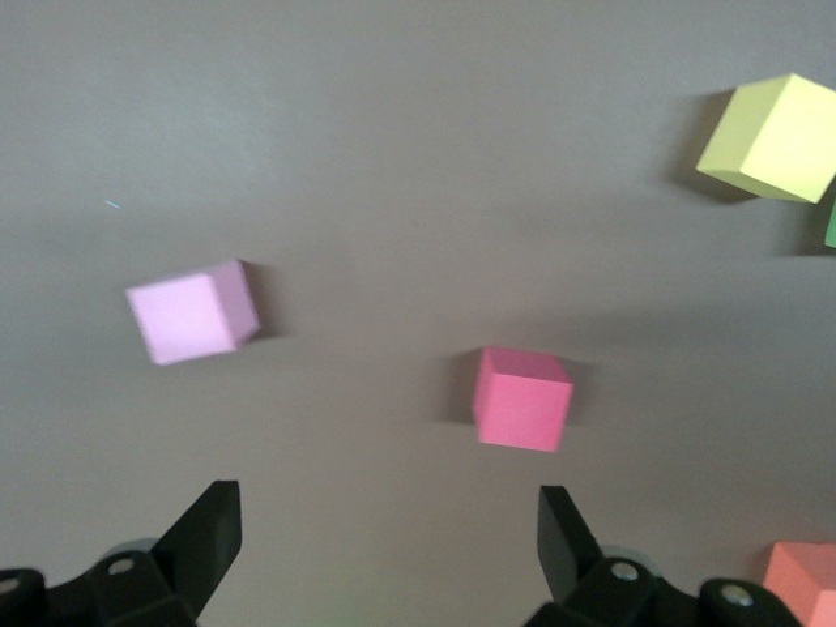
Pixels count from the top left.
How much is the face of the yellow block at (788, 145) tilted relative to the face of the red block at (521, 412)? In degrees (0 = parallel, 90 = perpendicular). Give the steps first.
Normal (right, down, forward): (-0.02, 0.29, -0.96)
Other normal: (-0.02, 0.25, -0.97)
Result: 2°.
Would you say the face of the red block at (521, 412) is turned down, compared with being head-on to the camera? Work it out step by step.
Normal (right, down, forward): (-0.02, 0.25, -0.97)
Result: Yes.
